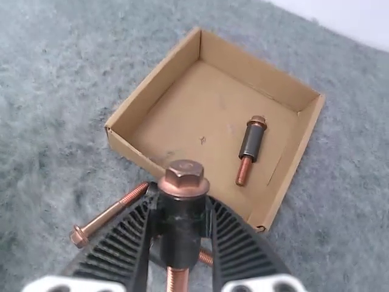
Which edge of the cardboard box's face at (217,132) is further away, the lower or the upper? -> the upper edge
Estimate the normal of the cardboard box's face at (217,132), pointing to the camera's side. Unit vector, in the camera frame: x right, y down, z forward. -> x=0.10, y=-0.41, z=-0.91
